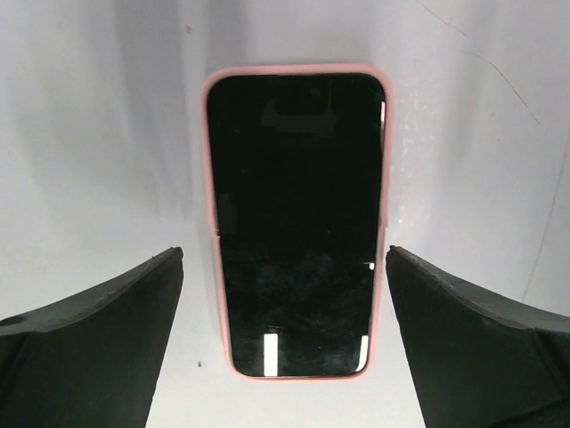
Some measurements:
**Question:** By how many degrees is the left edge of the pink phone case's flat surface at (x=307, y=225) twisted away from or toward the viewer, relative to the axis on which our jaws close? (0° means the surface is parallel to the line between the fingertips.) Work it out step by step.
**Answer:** Normal (right, down, forward): [-0.03, 0.33, -0.94]
Line between the fingertips: [1.00, -0.01, -0.01]
Result: 1° away

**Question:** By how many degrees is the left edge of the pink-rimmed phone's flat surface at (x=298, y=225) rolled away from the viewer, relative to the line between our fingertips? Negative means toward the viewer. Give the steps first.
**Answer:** Normal (right, down, forward): [-0.03, 0.33, -0.94]
Line between the fingertips: [1.00, -0.01, -0.01]
Result: 1

